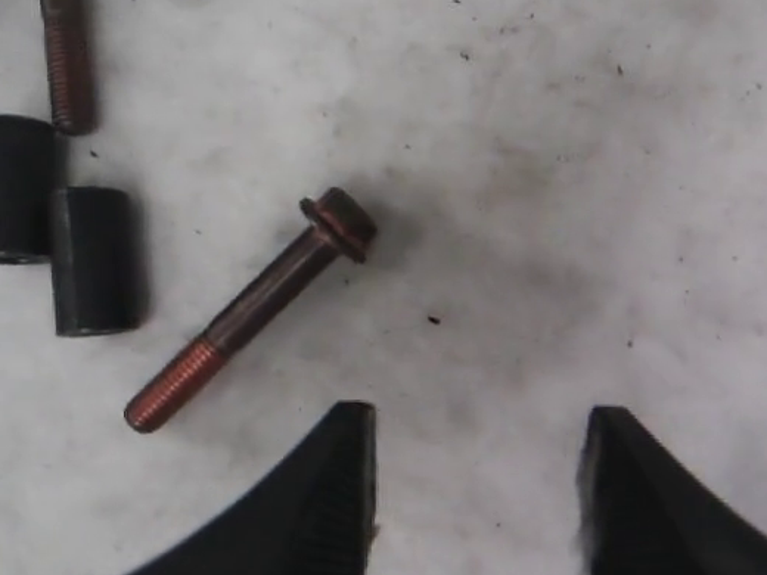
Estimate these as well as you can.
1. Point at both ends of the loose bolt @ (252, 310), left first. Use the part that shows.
(132, 427) and (359, 205)
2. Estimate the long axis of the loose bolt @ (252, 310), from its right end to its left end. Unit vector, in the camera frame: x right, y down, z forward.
[-0.71, 0.71, 0.05]
